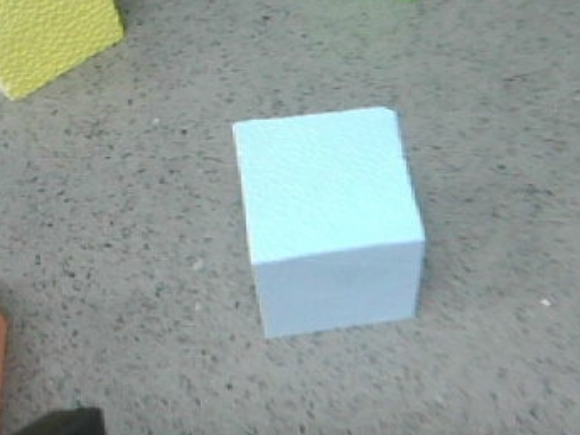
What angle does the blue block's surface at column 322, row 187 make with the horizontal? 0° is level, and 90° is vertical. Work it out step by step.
Normal (right, down, forward): [-0.05, -0.54, -0.84]
Up: [-0.05, -0.54, -0.84]
Result: 0 degrees
